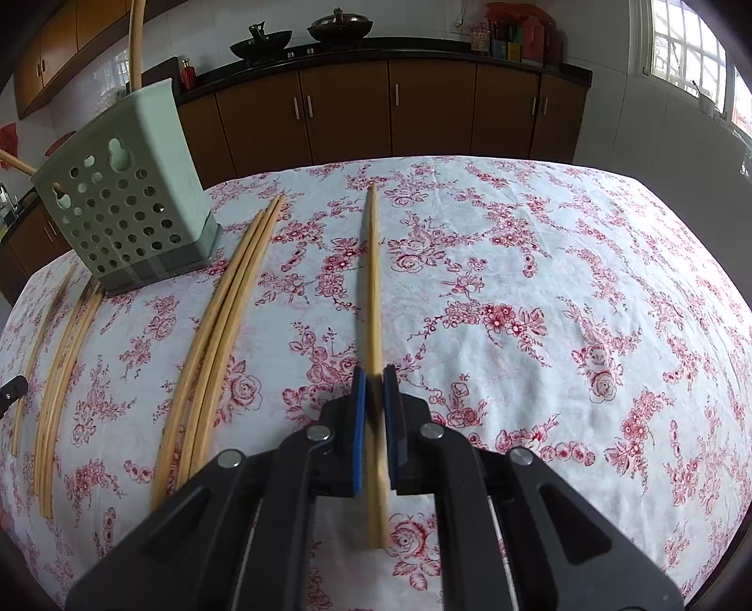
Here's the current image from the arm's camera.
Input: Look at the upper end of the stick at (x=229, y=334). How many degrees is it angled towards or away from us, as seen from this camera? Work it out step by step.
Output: Ends: upper (x=284, y=196); lower (x=197, y=478)
Axis, lower to upper (right, down, forward): x=-0.01, y=-0.77, z=0.64
Result: 38 degrees away.
